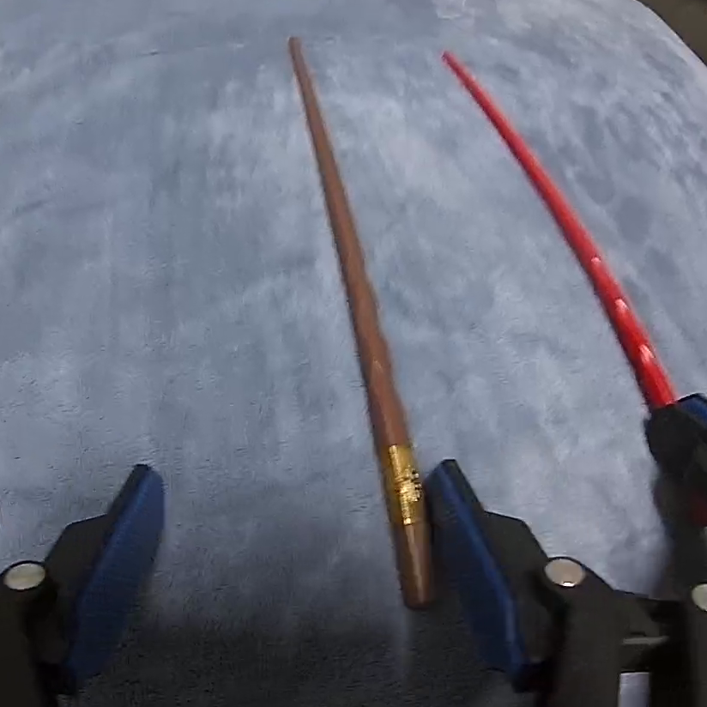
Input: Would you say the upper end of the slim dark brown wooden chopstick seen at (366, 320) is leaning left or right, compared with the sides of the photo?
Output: Left
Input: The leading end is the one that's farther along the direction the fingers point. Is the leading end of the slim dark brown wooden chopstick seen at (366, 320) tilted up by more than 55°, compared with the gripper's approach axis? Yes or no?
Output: No
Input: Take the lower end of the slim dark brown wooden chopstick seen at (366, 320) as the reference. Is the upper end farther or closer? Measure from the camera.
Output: Farther
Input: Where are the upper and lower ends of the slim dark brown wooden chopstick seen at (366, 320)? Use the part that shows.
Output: (292, 37) and (424, 607)
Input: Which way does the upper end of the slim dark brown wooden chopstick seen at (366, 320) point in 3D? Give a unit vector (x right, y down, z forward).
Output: (-0.18, -0.87, 0.47)
